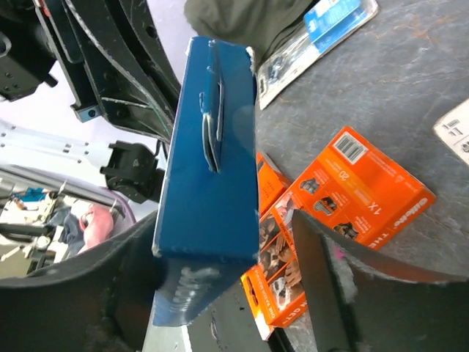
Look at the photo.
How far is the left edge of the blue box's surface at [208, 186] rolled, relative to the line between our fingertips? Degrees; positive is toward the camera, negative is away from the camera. 9
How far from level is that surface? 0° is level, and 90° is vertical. 59 degrees
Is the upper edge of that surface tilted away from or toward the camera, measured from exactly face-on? away from the camera
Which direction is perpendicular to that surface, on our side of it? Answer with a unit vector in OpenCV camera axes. (0.16, -0.53, -0.83)
